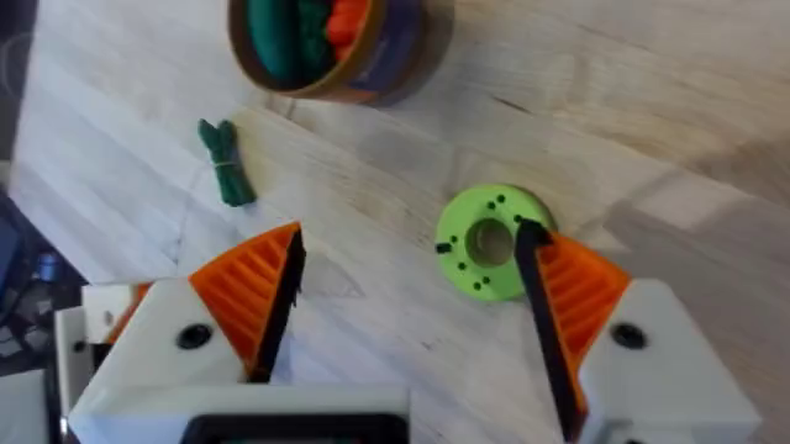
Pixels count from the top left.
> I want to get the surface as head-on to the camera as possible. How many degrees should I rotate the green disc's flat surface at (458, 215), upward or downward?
Turn it up by 3°.
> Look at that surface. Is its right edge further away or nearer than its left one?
Nearer.
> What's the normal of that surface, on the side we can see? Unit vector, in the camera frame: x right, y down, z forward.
(-0.52, 0.06, -0.85)
